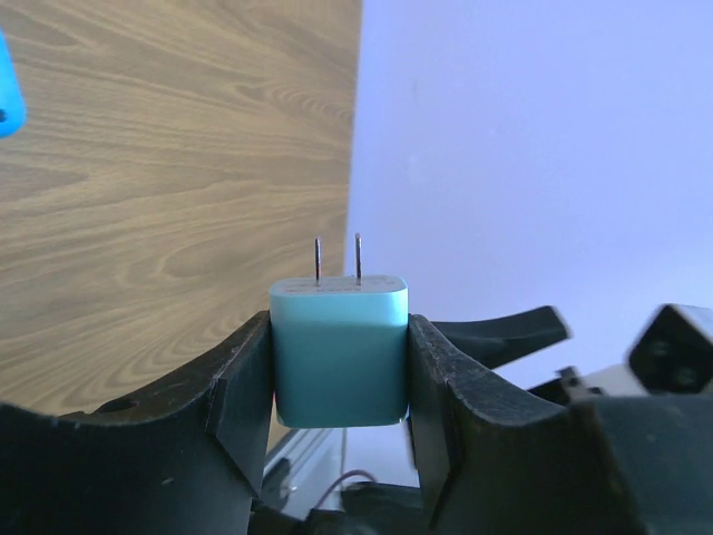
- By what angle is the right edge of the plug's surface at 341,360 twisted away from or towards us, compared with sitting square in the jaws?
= Away by 2°.
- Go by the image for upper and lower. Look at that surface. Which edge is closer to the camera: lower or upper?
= Upper.
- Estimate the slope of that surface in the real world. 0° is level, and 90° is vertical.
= 68°.
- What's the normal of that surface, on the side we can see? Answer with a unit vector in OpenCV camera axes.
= x=0.02, y=0.14, z=-0.99
